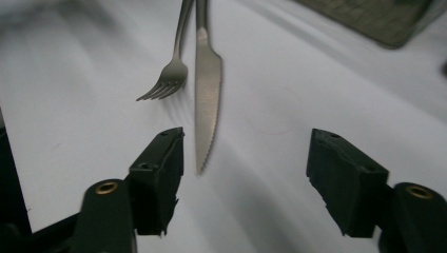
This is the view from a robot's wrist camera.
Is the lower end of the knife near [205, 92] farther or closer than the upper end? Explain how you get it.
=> Ends: lower [205, 174]; upper [205, 0]
Axis, upper to lower (right, down, forward): [0.03, 0.88, -0.47]
Result: closer
